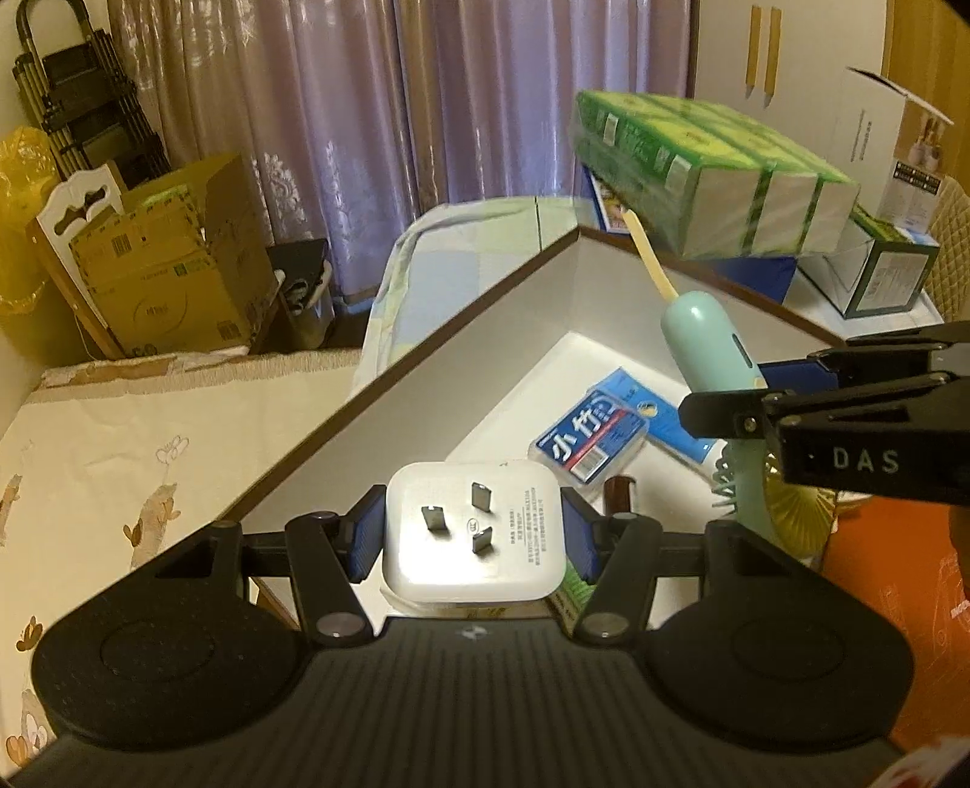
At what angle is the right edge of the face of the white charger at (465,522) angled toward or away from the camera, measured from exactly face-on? toward by 3°
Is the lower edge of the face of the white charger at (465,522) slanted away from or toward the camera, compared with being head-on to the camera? toward
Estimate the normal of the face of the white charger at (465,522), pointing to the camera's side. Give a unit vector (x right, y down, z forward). (-0.01, -0.55, -0.83)
